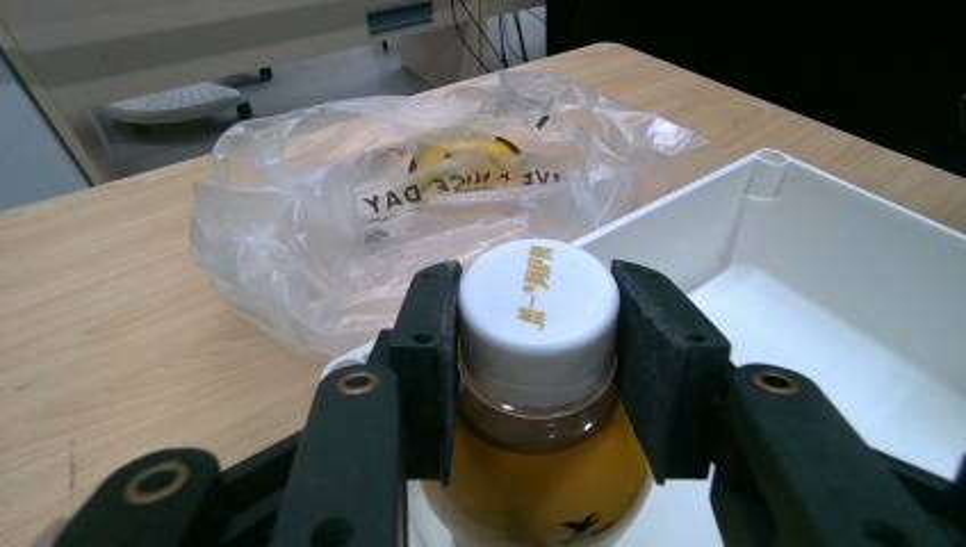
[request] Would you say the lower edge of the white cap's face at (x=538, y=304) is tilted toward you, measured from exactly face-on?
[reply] yes
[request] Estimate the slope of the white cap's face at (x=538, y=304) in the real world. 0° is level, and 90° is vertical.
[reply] 3 degrees
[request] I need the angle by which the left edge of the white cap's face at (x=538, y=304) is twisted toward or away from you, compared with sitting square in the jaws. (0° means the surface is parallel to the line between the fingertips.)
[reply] away by 1 degree
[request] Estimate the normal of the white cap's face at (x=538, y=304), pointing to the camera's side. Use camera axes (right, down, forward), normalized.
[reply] x=-0.03, y=-0.76, z=-0.65
